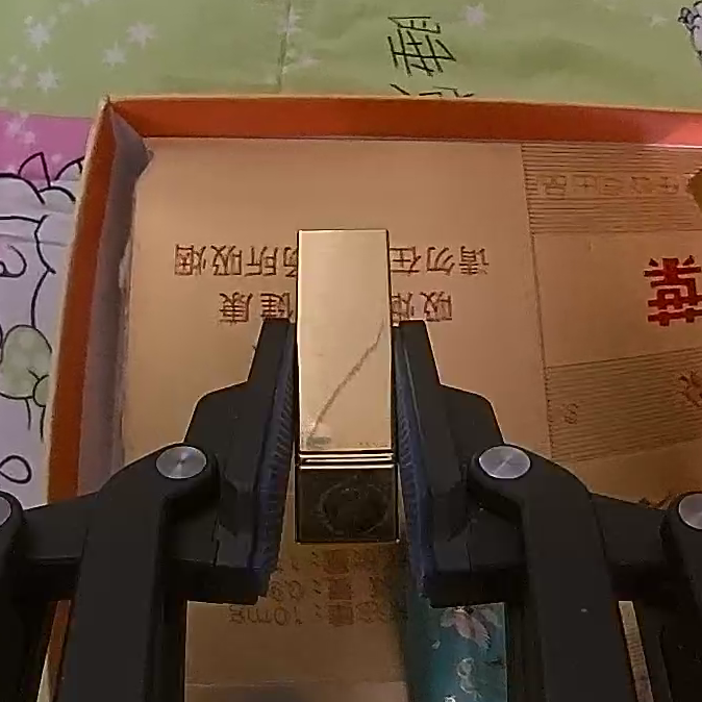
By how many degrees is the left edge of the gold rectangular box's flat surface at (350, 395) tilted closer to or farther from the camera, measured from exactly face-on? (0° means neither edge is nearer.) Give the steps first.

Normal (right, down, forward): [0.08, -0.25, -0.97]
Result: Closer by 5°.

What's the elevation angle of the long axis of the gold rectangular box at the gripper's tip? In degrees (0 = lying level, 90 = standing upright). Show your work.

Ends: lower (350, 542); upper (341, 230)
Axis, upper to lower (right, down, forward): [0.03, 0.98, -0.22]
Up: [0.09, -0.28, -0.96]
Result: 4°.

